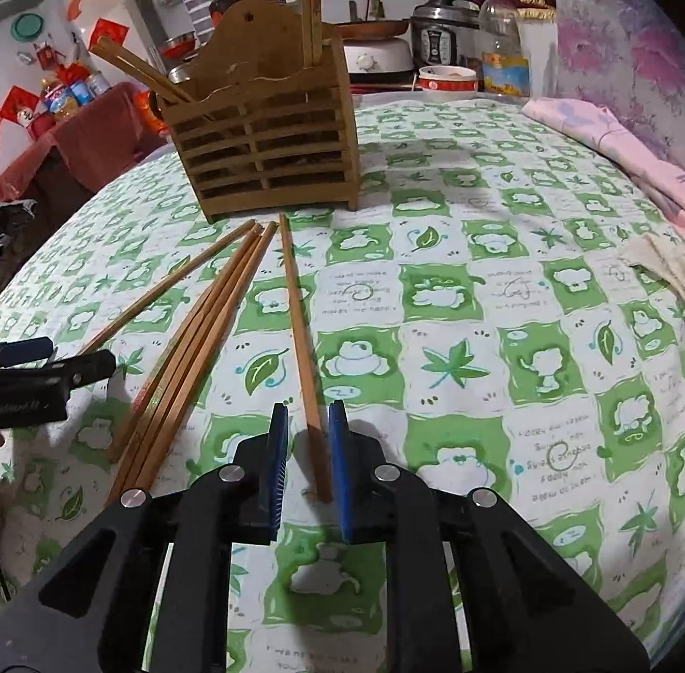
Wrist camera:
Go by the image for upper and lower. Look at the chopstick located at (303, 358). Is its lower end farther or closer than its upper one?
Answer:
Closer
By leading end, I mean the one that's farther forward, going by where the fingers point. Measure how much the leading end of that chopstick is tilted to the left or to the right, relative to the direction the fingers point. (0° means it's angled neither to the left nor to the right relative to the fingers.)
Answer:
9 degrees left
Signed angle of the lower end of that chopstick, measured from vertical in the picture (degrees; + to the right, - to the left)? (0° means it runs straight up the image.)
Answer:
9
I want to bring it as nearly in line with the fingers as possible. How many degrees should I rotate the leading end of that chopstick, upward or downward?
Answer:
Turn it 34 degrees down
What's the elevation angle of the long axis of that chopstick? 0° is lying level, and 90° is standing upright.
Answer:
0 degrees
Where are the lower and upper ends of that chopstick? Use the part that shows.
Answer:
(326, 502) and (282, 213)
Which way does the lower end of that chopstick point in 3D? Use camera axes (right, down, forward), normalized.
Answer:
[0.20, 0.76, -0.62]
